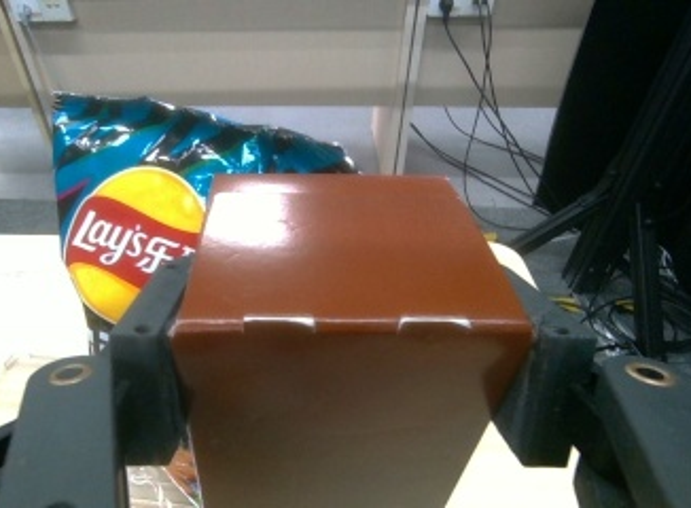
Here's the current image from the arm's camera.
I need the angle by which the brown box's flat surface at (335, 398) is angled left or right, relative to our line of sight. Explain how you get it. Normal (right, down, forward): [0.13, 0.57, -0.81]
Result: Right by 9 degrees.
